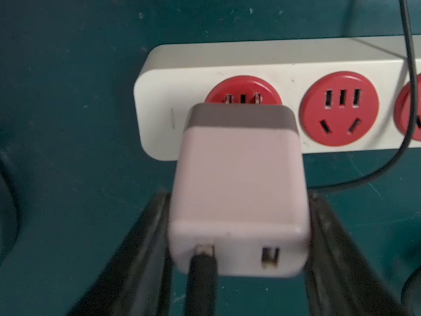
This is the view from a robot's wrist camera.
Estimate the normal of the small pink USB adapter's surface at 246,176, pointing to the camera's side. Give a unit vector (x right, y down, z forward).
[-0.04, -0.54, -0.84]
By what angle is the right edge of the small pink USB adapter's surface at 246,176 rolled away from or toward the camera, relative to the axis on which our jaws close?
2 deg away
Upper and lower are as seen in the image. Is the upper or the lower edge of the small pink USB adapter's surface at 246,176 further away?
Upper
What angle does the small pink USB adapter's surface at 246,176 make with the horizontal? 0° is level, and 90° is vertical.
72 deg
